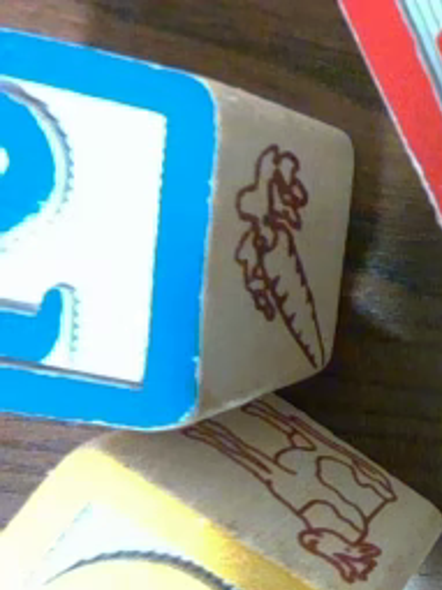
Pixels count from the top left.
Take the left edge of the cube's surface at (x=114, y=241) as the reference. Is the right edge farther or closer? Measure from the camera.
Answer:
Closer
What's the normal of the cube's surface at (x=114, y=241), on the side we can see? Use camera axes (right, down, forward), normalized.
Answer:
[-0.43, 0.07, -0.90]
